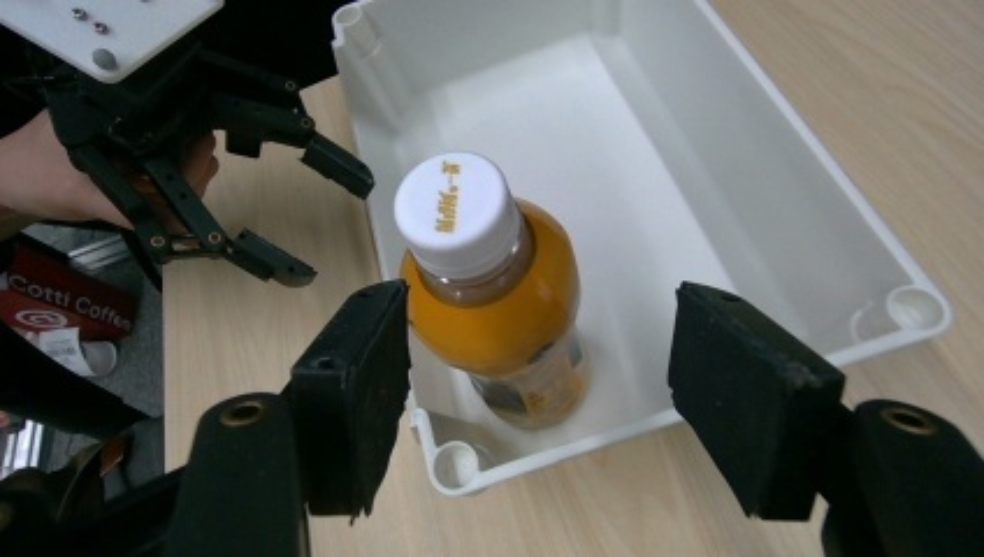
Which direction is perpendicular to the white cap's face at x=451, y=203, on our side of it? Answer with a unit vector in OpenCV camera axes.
x=-0.17, y=-0.41, z=-0.89

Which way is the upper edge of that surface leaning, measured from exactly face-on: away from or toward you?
away

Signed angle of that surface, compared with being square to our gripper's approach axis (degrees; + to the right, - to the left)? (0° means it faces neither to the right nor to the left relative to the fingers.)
-14

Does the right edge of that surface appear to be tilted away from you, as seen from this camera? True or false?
false

